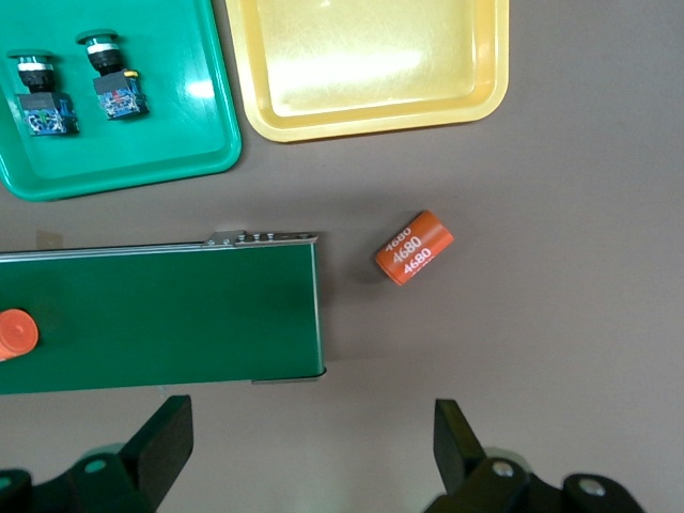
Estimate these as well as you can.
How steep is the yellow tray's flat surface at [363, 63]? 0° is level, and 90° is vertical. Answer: 0°.
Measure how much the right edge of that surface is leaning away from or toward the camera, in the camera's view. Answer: 4° away from the camera.
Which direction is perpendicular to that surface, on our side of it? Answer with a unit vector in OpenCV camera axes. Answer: x=0.03, y=0.30, z=-0.96
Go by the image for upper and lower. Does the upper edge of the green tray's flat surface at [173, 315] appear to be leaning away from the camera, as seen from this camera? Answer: No.
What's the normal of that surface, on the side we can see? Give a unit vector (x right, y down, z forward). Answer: x=0.04, y=0.29, z=-0.96
